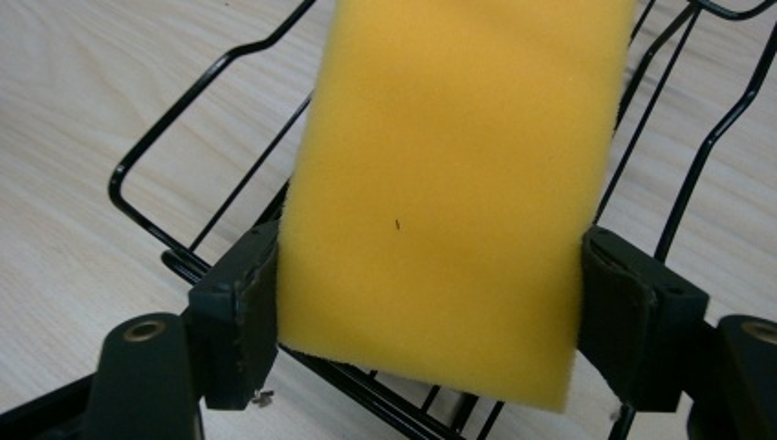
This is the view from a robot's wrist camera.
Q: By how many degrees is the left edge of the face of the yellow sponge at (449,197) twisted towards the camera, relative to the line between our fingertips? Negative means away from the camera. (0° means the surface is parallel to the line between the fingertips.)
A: -1
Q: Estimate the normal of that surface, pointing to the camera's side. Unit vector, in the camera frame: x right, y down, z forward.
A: (0.00, -0.01, -1.00)
